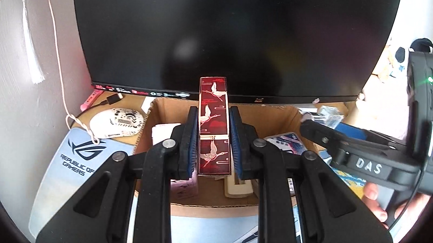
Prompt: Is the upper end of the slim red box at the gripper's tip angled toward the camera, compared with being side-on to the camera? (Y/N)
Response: N

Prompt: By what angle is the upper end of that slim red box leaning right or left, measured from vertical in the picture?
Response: right by 1°

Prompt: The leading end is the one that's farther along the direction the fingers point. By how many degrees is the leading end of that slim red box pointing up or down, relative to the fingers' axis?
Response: up by 38°

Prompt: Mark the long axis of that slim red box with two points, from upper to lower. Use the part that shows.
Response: (215, 76) and (213, 175)

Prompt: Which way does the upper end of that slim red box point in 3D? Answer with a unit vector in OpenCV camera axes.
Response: [0.01, -0.95, 0.32]

